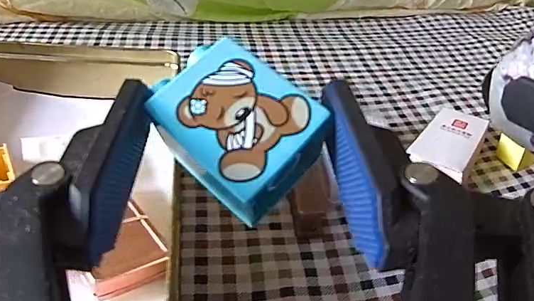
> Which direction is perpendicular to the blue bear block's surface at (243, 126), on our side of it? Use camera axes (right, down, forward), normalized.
(-0.02, -0.34, -0.94)
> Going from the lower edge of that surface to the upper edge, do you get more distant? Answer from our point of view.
yes
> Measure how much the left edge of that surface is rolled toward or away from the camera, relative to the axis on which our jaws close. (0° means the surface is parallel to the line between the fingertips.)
6° away
